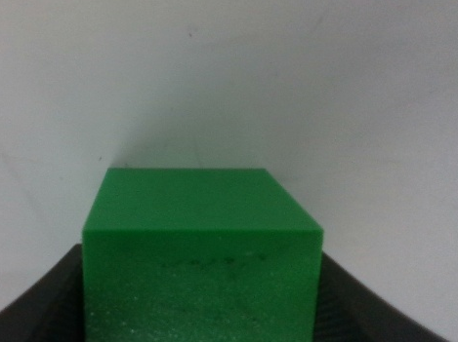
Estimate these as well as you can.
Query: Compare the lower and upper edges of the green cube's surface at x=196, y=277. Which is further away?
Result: lower
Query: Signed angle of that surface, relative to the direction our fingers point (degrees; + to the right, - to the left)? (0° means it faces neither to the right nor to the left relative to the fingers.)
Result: 3
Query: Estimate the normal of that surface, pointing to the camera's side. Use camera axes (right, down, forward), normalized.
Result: [0.17, 0.23, -0.96]
